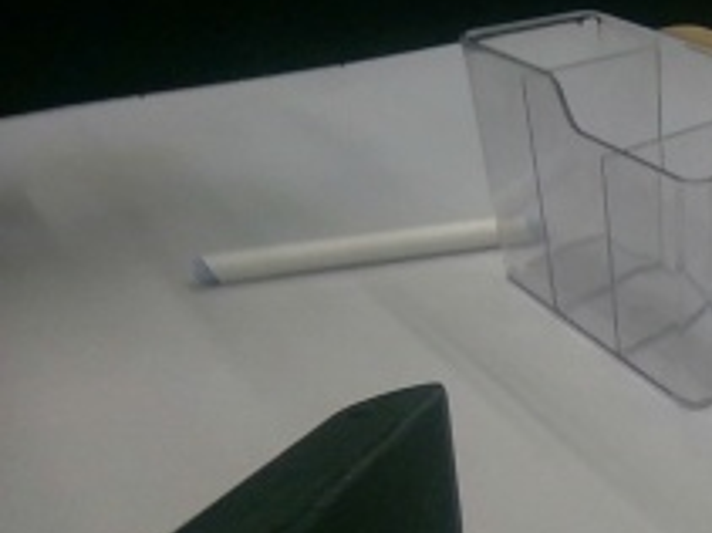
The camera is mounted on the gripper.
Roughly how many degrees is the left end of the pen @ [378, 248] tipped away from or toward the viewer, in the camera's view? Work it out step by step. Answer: Ends: left [195, 273]; right [534, 227]
Axis, right to left (right, down, forward): x=-0.97, y=0.18, z=0.16
Result: away from the viewer by 8 deg
